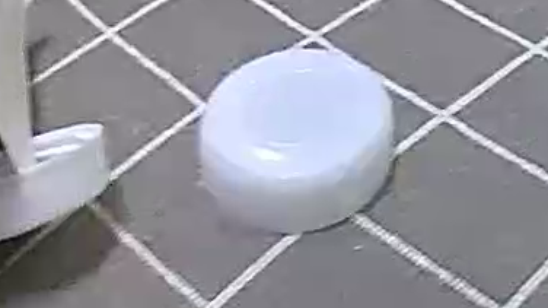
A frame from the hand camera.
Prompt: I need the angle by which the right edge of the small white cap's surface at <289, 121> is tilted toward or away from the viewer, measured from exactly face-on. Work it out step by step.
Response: Normal (right, down, forward): x=-0.11, y=-0.72, z=-0.69
Result: 7 degrees toward the viewer

